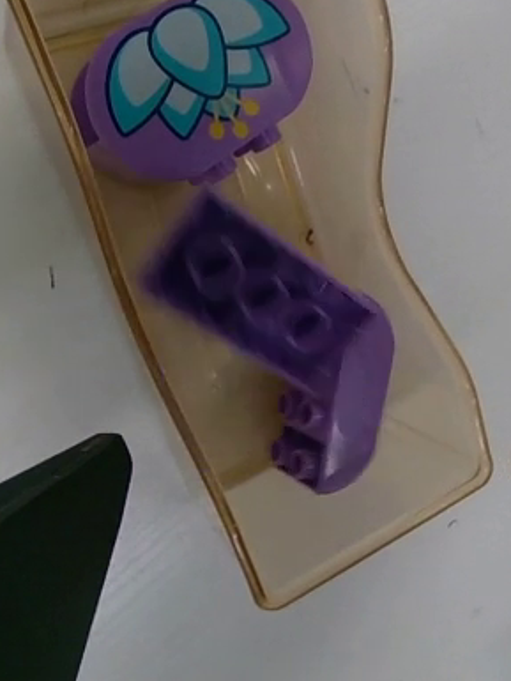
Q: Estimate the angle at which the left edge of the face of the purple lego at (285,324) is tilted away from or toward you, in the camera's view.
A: Toward me by 25 degrees.
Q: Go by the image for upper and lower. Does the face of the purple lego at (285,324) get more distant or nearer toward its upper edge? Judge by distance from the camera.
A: Nearer.
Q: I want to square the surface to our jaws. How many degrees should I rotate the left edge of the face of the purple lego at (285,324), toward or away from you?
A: Turn it away from me by 29 degrees.
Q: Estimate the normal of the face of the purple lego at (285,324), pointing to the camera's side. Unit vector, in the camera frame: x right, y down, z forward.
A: [0.38, 0.16, -0.91]
